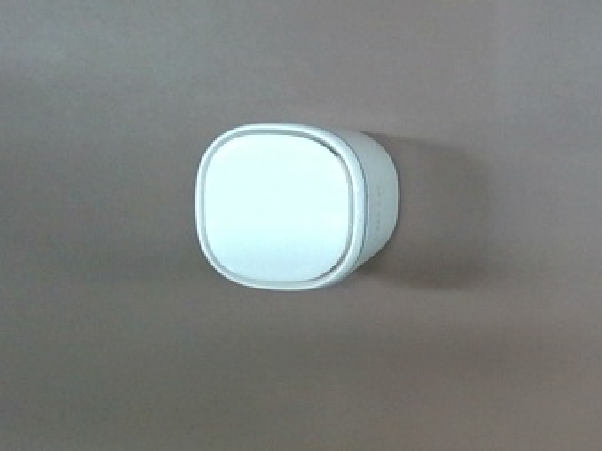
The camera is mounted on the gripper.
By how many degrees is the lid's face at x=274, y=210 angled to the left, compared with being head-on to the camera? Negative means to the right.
24
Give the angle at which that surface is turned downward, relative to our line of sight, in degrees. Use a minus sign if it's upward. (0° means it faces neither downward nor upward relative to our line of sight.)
6
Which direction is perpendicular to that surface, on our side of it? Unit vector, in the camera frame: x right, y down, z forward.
x=-0.38, y=0.12, z=-0.92
